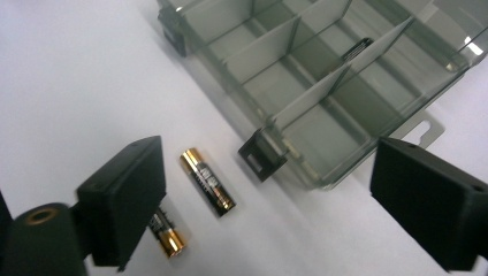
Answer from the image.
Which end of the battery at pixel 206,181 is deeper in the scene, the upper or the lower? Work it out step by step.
Ends: upper 184,151; lower 228,211
Axis, lower to upper (right, down, forward): (-0.62, -0.74, 0.26)
Result: upper
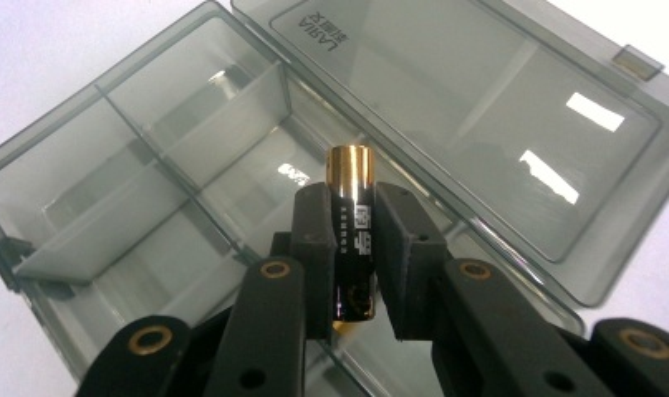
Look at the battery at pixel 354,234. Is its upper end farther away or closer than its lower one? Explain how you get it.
Ends: upper 351,145; lower 357,326
Axis, lower to upper (right, down, forward): (-0.02, -0.97, 0.24)
Result: farther away
